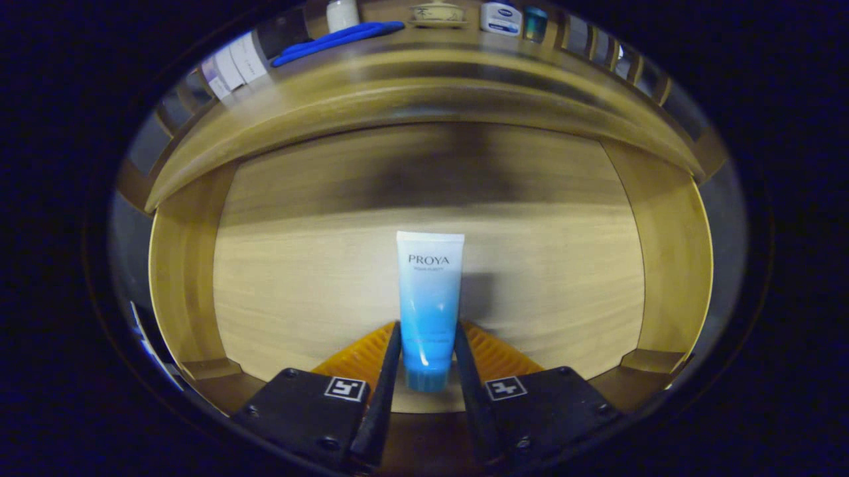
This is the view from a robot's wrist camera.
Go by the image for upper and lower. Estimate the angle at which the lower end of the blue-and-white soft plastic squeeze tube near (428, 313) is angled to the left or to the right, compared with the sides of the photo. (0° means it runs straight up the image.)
Left by 2 degrees
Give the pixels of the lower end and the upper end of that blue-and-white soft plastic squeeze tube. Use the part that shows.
(426, 392) and (431, 232)
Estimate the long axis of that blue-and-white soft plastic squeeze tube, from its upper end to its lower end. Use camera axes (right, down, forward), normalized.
(-0.02, 1.00, 0.04)
